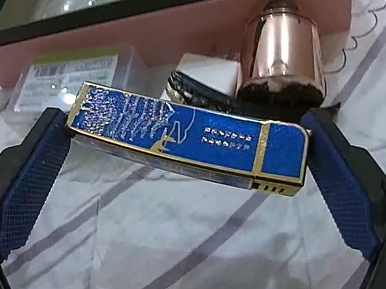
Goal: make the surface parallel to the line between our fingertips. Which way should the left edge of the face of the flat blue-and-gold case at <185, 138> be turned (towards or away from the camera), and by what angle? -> turn it towards the camera by 3 deg
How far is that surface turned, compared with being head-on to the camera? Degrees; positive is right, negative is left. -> -2
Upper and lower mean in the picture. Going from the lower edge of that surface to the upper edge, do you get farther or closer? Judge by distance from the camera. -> farther
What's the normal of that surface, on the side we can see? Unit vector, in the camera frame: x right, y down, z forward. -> x=-0.02, y=-0.39, z=-0.92
